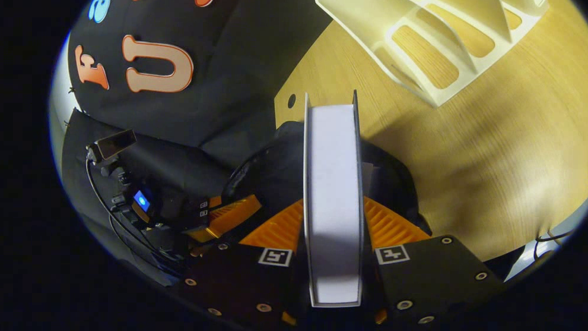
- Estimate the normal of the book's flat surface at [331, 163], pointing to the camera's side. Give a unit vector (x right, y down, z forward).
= [-0.26, -0.11, -0.96]
